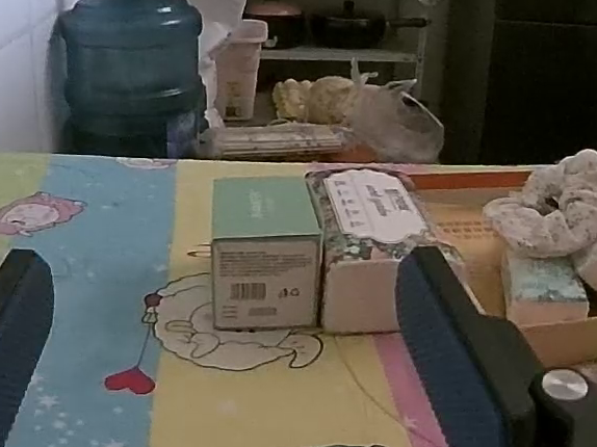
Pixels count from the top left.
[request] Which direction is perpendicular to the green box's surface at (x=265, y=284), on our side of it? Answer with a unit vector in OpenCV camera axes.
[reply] (0.10, 0.42, -0.90)
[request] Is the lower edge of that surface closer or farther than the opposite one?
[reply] farther
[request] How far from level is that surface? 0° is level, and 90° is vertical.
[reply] 87 degrees
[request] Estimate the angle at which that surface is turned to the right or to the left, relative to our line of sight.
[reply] to the right by 3 degrees
